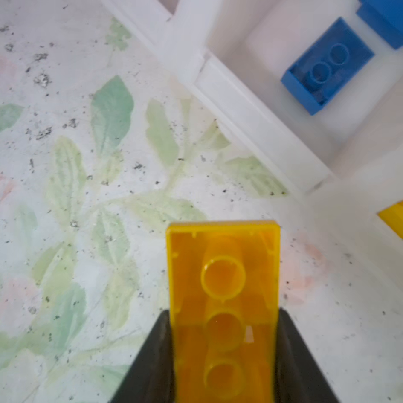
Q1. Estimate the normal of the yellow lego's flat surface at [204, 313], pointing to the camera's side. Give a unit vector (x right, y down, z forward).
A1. (-0.06, 0.21, -0.98)

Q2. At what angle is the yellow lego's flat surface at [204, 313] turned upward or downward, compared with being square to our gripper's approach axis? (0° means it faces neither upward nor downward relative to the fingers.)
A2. upward by 22 degrees

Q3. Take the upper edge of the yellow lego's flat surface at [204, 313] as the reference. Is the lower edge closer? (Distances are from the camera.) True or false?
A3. false

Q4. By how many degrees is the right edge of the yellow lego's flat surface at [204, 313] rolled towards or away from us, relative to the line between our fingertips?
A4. away from us by 1 degree

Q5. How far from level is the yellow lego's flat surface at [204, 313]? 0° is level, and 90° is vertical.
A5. 8 degrees

